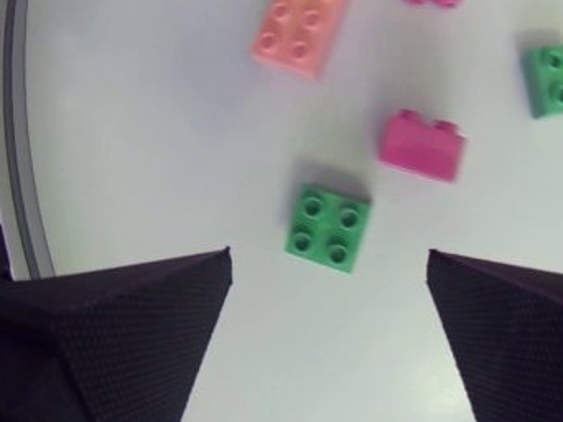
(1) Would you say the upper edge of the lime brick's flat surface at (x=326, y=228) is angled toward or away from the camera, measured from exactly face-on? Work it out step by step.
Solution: Normal (right, down, forward): x=-0.25, y=0.10, z=-0.96
Result: Toward.
